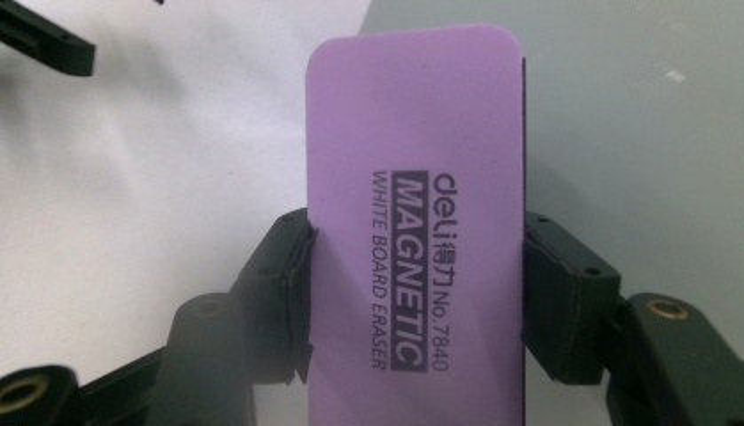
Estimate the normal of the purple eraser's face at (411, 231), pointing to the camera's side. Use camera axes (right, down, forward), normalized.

x=-0.17, y=-0.06, z=-0.98

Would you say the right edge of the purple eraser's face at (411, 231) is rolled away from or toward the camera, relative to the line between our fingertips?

Toward.

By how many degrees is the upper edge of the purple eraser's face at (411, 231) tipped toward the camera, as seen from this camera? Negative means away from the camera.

-1

